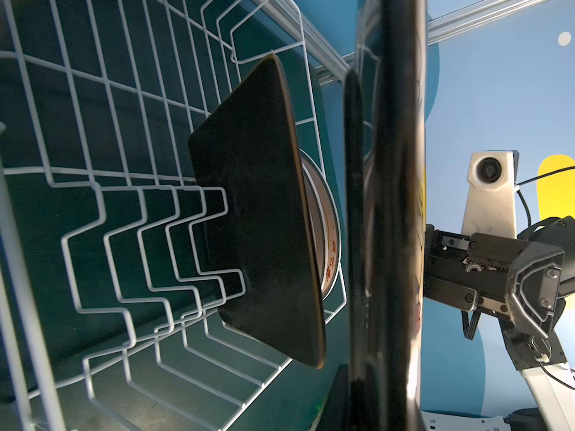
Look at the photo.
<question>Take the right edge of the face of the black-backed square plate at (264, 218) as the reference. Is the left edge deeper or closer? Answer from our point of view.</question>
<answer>deeper</answer>
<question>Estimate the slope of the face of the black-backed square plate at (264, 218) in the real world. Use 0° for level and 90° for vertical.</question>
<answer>67°</answer>
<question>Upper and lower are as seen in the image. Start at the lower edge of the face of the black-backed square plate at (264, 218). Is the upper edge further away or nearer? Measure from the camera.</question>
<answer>nearer</answer>
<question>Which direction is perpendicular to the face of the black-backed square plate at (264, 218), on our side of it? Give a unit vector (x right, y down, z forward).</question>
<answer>[-0.85, 0.14, -0.51]</answer>
